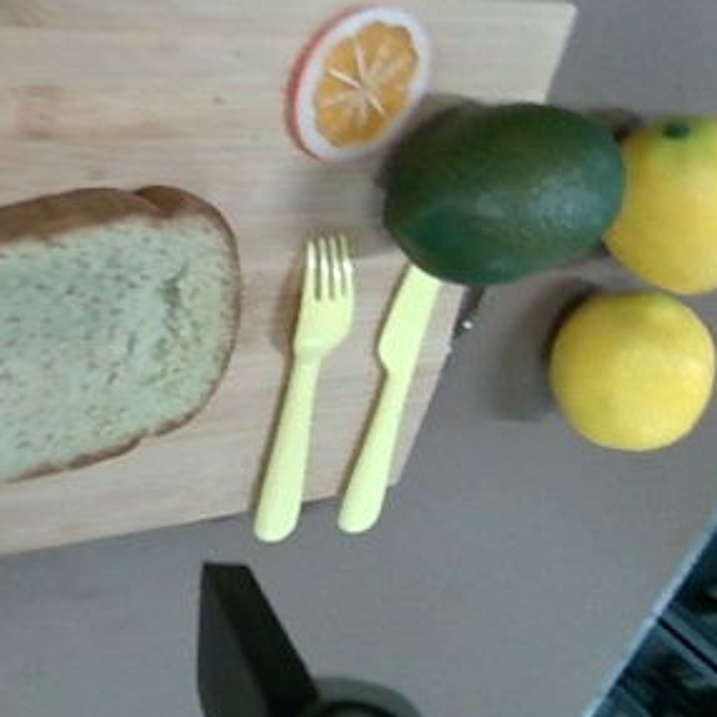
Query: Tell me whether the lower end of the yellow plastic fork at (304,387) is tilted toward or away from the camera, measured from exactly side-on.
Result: Away
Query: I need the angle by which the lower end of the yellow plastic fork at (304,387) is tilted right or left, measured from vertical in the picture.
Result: 13° left
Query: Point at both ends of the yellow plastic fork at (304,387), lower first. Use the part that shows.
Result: (268,541) and (338,235)
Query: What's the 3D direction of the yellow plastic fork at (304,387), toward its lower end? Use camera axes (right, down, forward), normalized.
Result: (-0.21, 0.81, 0.55)
